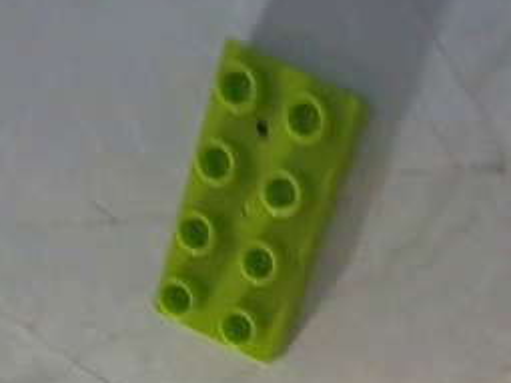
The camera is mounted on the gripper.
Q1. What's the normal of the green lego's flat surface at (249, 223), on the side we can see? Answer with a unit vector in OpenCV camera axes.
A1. (-0.39, 0.04, -0.92)

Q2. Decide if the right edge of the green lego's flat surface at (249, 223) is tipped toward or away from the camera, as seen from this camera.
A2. Toward.

